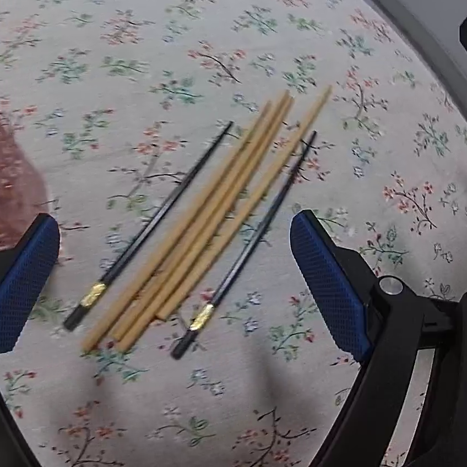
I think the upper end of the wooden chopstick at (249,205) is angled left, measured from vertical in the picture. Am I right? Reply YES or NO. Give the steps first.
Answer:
Ends: upper (329,85); lower (158,317)
Result: NO
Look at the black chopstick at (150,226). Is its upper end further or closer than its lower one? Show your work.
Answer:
Ends: upper (232,121); lower (65,328)
Axis, lower to upper (right, down, forward): x=0.53, y=-0.79, z=0.30
Result: further
